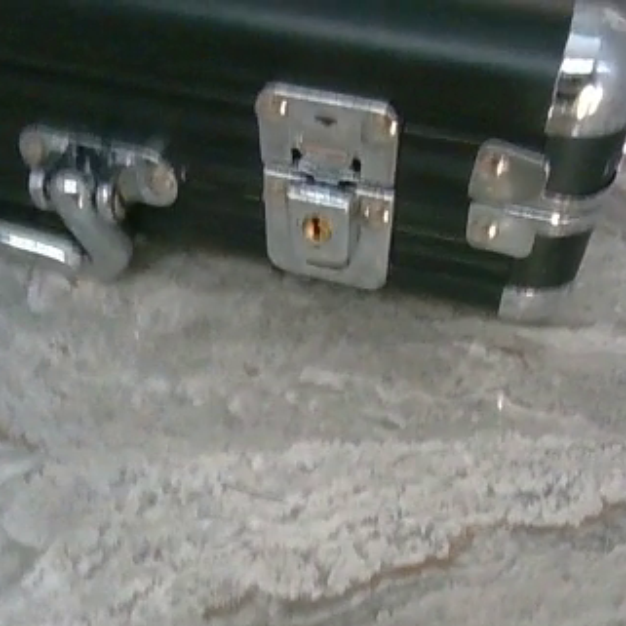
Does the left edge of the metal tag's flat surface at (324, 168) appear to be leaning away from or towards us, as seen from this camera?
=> away
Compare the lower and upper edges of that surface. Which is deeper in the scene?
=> lower
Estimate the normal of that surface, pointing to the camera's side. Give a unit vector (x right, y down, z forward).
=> [-0.30, 0.61, -0.73]
